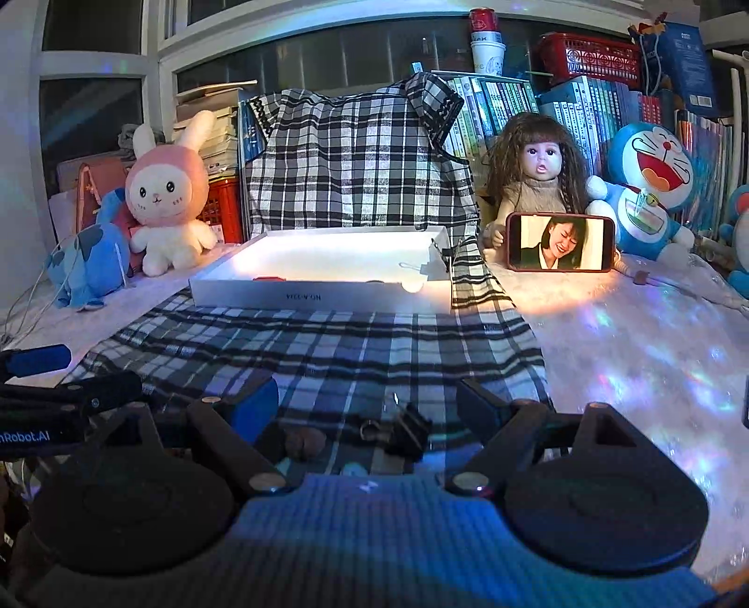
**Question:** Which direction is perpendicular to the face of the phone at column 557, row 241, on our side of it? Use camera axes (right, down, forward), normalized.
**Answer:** x=-0.16, y=0.28, z=-0.95

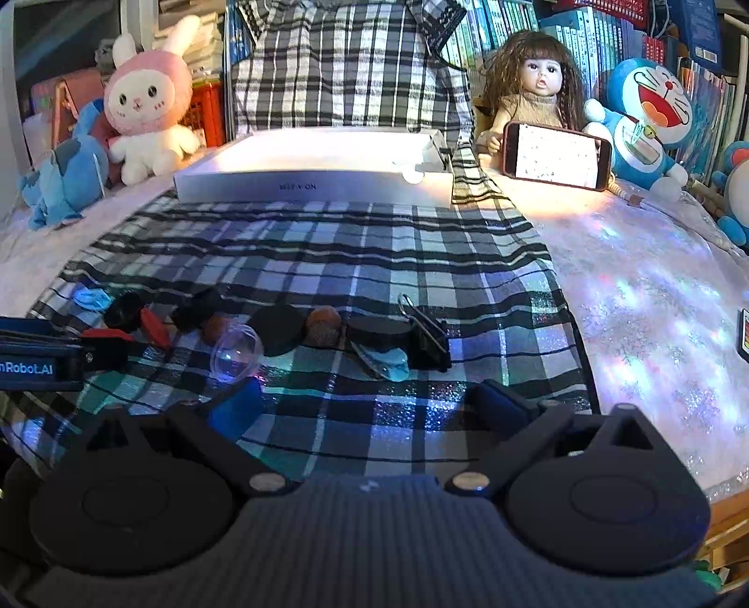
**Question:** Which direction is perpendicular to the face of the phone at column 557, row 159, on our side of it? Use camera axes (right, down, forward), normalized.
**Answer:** x=-0.10, y=0.46, z=-0.88

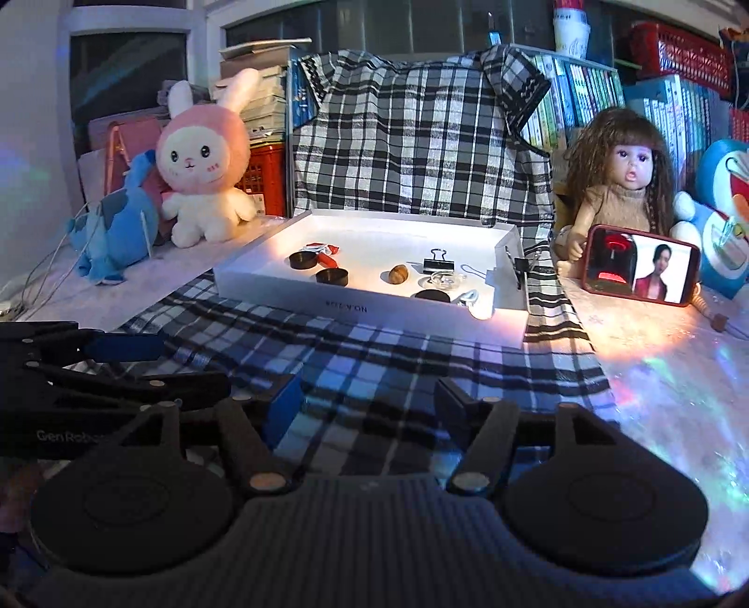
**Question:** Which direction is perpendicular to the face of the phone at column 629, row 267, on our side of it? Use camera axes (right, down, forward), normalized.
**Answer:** x=-0.31, y=0.30, z=-0.90

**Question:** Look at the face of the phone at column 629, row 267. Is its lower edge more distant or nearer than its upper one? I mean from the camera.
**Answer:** More distant

